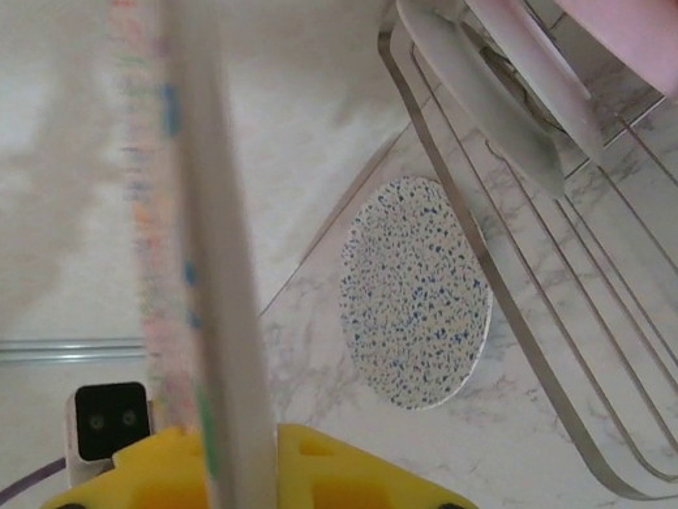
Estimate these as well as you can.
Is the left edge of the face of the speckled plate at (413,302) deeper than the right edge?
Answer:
Yes
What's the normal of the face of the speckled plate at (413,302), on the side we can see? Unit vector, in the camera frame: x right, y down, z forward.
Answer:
x=-0.85, y=-0.03, z=-0.53
